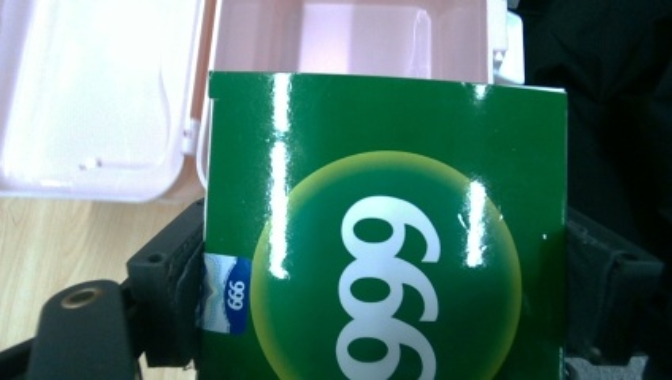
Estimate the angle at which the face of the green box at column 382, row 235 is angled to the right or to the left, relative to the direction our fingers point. 1 degree to the left
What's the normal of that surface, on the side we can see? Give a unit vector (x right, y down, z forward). (-0.01, -0.03, -1.00)
